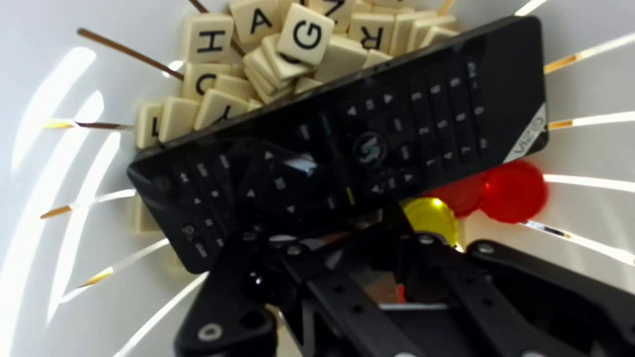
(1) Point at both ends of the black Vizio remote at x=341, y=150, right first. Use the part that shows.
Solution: x=556, y=76 and x=145, y=218
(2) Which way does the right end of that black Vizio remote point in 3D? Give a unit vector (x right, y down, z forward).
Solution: x=0.95, y=-0.33, z=0.00
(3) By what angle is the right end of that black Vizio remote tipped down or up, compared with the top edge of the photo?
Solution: 19° up
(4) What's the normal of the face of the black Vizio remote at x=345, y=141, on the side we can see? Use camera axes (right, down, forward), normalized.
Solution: x=0.10, y=0.30, z=-0.95
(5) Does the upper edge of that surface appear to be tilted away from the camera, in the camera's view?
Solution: No
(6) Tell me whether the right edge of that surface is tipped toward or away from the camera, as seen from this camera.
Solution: Away
